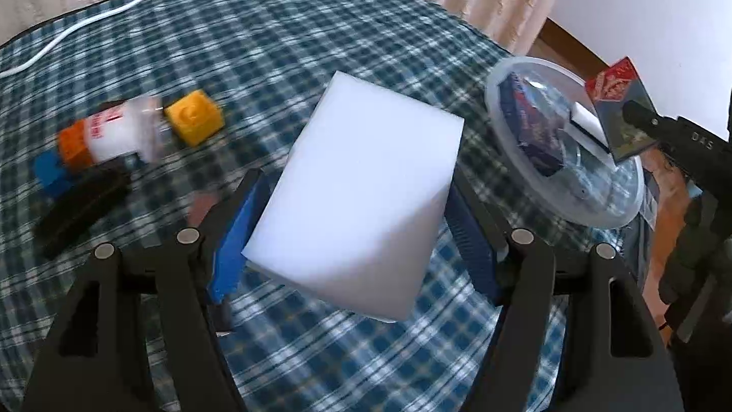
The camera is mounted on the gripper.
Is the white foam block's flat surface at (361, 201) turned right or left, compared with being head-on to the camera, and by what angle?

11 degrees right.

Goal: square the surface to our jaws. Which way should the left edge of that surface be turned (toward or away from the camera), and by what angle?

Turn it 8 degrees away from the camera.

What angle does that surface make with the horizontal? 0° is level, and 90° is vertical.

11 degrees.

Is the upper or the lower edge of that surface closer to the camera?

The lower edge.

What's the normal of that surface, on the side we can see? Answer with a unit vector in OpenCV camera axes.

(0.19, -0.23, -0.95)

